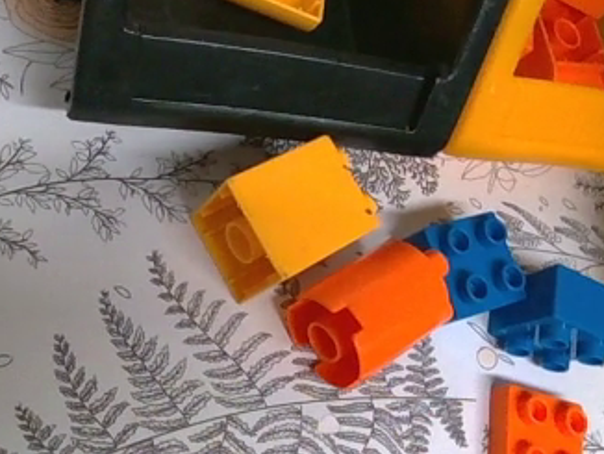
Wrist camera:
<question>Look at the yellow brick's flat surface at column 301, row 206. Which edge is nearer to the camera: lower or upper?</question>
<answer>Lower.</answer>
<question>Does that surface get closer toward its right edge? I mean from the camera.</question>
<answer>No.</answer>
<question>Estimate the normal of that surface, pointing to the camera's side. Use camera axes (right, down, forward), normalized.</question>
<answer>[0.45, -0.32, -0.83]</answer>
